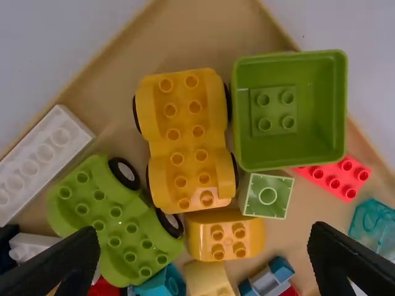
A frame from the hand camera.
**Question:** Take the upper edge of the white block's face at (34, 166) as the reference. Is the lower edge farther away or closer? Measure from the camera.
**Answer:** farther away

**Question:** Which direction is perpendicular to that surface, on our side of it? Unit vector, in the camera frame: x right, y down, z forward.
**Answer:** (-0.04, 0.15, -0.99)

